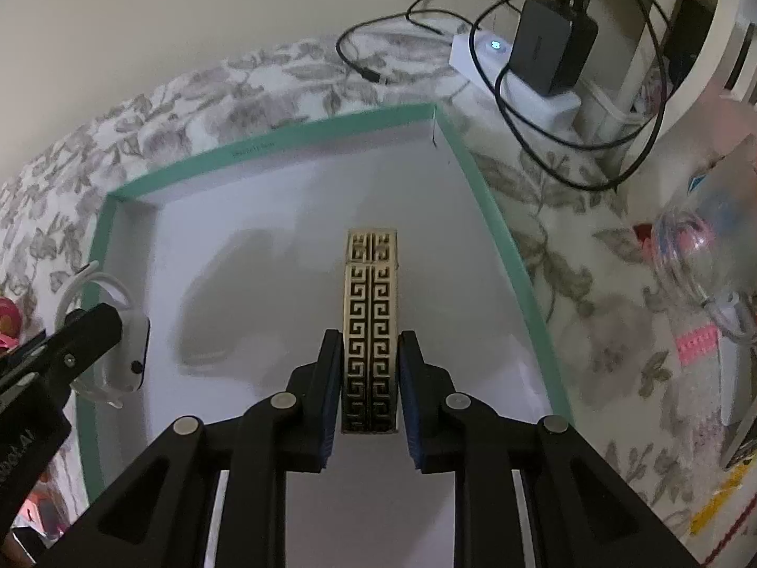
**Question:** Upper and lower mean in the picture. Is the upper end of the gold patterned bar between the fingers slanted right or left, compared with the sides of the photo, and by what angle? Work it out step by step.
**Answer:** Ends: upper 375,228; lower 366,433
Result: 3 degrees right

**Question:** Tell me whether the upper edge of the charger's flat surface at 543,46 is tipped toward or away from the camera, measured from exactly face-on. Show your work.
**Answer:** Normal (right, down, forward): (-0.85, 0.51, -0.15)
Result: Toward

